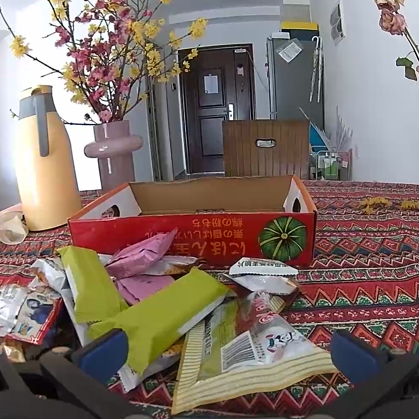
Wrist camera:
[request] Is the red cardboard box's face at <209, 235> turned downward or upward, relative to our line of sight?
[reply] downward
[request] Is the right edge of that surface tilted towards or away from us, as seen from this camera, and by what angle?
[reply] towards us by 9°
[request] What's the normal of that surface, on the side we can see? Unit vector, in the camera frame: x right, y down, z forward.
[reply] x=-0.15, y=0.32, z=-0.94
